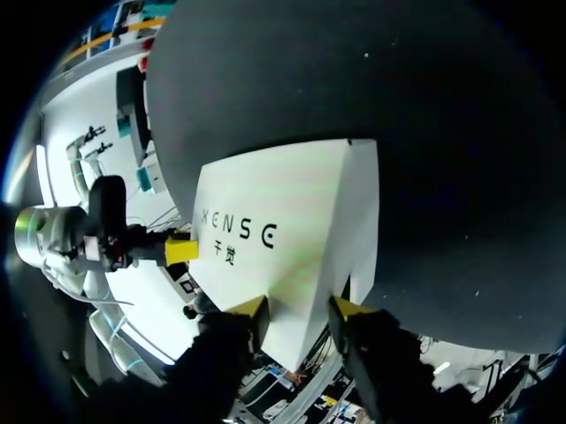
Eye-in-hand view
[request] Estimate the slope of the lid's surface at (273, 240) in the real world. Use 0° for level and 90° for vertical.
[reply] 32°
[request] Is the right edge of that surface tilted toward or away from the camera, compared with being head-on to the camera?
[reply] toward
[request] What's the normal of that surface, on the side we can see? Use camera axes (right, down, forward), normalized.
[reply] (-0.69, -0.10, -0.72)
